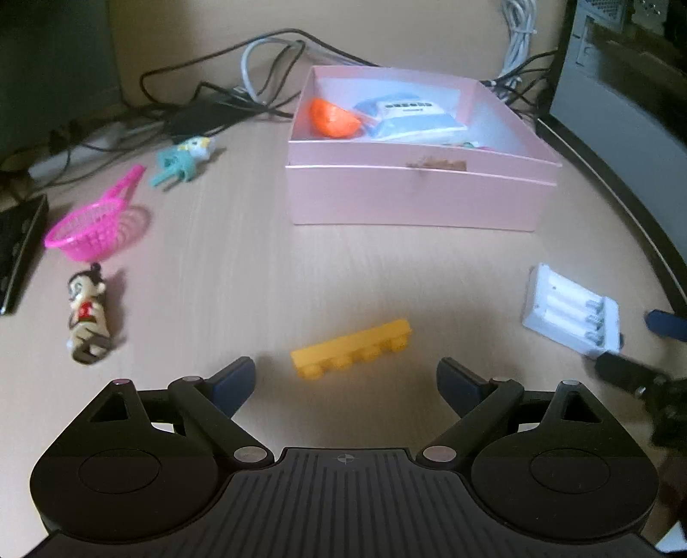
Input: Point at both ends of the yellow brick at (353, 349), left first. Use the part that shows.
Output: (293, 368) and (411, 329)
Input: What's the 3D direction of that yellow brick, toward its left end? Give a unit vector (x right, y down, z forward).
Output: (-0.94, 0.26, -0.24)
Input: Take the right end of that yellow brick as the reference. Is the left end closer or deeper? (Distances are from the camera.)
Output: Closer
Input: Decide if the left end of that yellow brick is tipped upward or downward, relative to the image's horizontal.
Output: Down
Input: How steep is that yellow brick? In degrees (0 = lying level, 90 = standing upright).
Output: 1°
